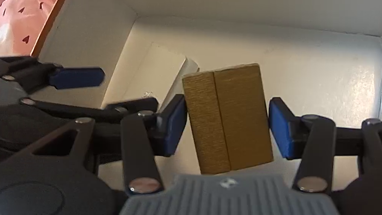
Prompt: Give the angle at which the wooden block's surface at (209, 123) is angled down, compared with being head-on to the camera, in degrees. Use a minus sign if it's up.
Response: 7

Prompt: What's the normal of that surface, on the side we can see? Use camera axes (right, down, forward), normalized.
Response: [-0.05, 0.06, -1.00]

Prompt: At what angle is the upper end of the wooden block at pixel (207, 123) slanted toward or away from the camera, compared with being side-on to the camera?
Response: 7° toward the camera.

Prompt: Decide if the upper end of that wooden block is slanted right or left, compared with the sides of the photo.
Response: Left.

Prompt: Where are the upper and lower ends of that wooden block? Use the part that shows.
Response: (198, 72) and (217, 173)

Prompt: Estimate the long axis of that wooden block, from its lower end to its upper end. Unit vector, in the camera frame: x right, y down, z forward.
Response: [-0.17, -0.98, -0.05]

